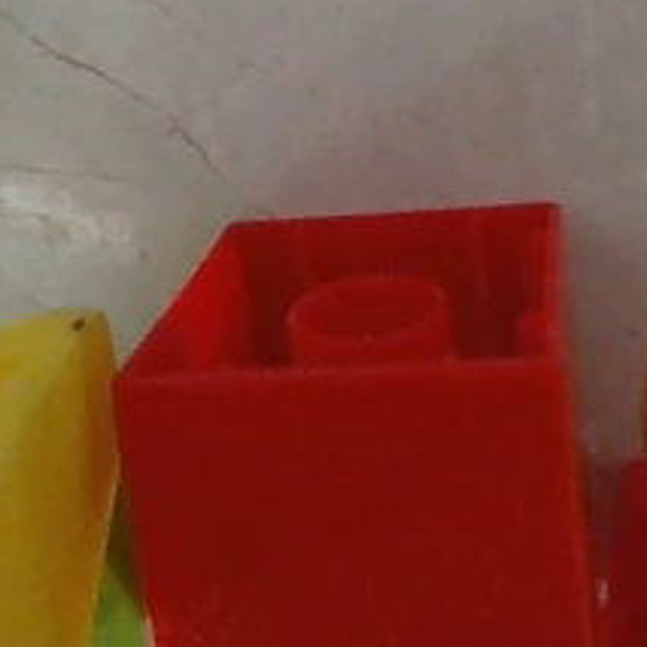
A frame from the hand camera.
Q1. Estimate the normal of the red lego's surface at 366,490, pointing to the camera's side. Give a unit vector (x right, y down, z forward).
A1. [-0.17, 0.40, -0.90]

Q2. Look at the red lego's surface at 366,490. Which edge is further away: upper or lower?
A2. Lower

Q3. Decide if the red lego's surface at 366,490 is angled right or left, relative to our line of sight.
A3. Left

